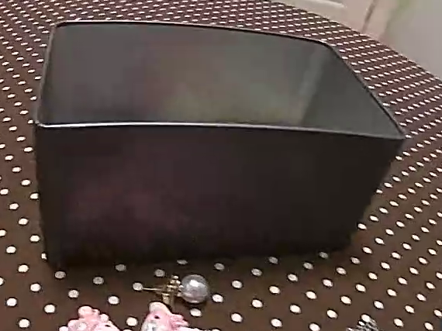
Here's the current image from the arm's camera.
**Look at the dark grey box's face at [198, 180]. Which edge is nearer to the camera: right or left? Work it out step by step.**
Normal (right, down, forward): [0.22, 0.63, -0.75]
Result: left

